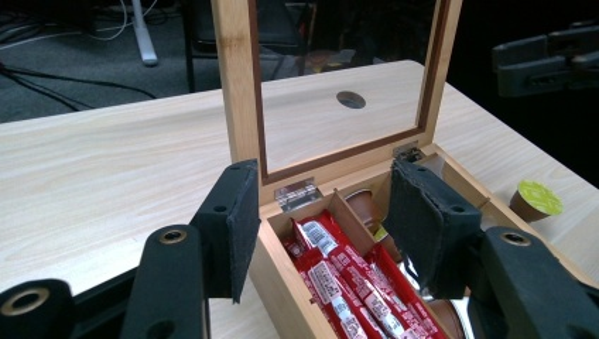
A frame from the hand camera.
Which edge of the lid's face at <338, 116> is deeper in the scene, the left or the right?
right

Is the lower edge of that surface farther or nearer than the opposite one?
farther

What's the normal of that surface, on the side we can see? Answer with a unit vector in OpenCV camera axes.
x=0.56, y=0.38, z=-0.74

